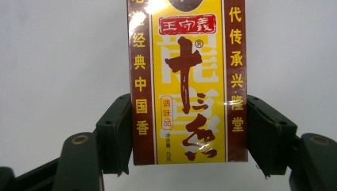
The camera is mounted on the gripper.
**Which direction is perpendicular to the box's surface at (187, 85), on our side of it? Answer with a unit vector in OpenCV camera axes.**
(-0.03, 0.05, -1.00)

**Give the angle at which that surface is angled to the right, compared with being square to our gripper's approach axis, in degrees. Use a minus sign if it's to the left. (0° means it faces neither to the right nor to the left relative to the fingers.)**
-1

